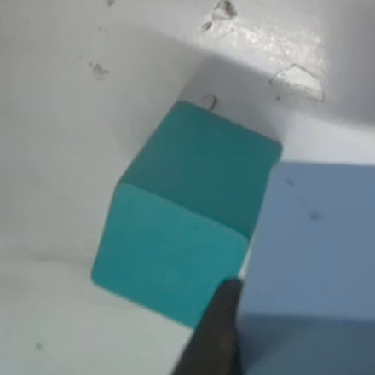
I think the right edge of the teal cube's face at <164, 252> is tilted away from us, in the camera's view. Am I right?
no
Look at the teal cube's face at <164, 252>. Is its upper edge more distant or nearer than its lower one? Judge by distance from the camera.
nearer
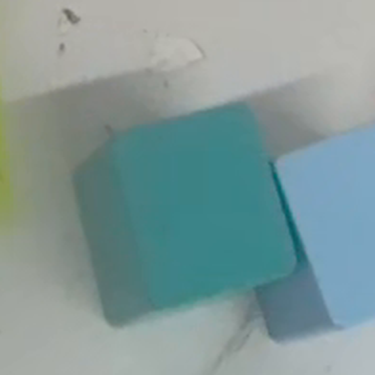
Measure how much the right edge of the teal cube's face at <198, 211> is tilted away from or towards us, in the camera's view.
away by 18 degrees
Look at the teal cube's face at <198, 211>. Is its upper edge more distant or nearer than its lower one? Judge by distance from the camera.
more distant
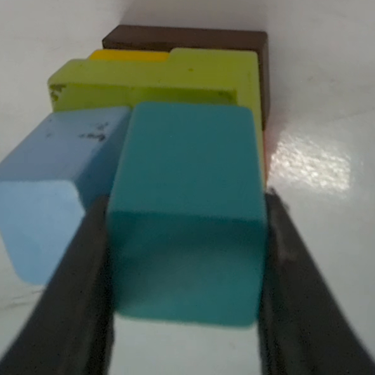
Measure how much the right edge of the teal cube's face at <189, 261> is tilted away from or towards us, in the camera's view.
towards by 4 degrees
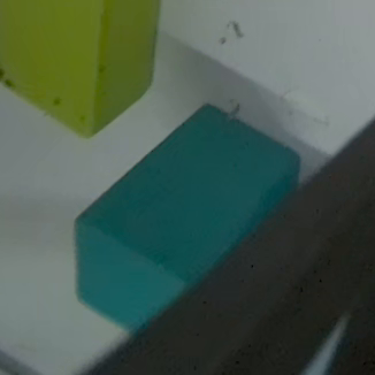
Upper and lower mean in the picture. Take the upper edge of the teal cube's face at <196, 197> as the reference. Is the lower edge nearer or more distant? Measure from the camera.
nearer
